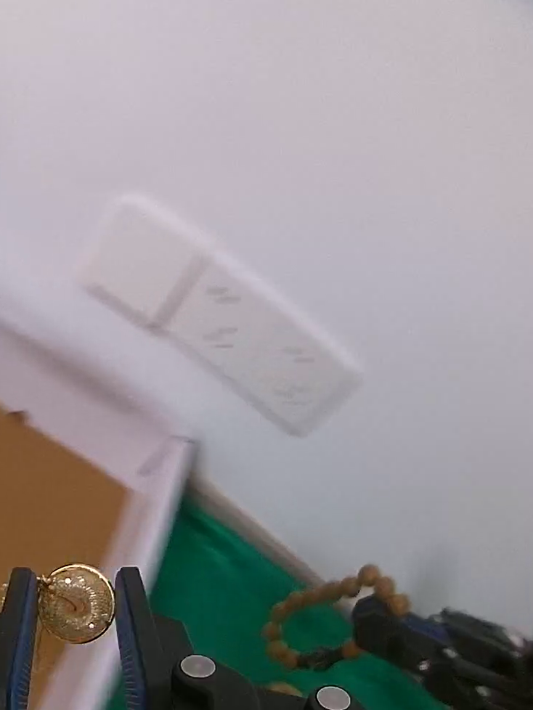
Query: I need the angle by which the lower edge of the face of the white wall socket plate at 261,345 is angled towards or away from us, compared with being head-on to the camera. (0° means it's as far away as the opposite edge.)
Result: away by 23 deg
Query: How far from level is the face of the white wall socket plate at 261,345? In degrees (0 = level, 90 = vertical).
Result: 88 deg
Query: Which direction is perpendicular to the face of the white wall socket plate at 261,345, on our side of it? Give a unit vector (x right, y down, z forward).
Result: (-0.07, 0.40, -0.91)
